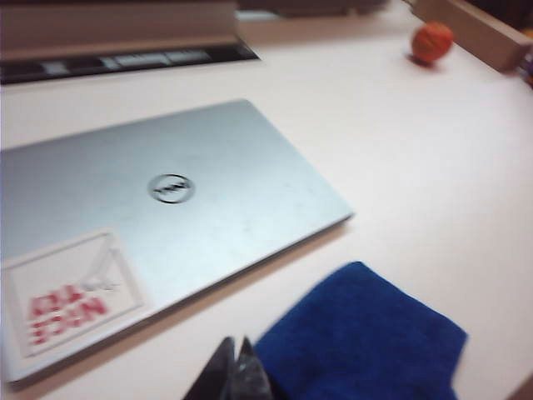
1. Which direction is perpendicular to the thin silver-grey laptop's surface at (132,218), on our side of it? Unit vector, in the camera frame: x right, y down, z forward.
[0.20, -0.66, -0.72]
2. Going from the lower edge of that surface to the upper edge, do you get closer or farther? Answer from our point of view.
Farther
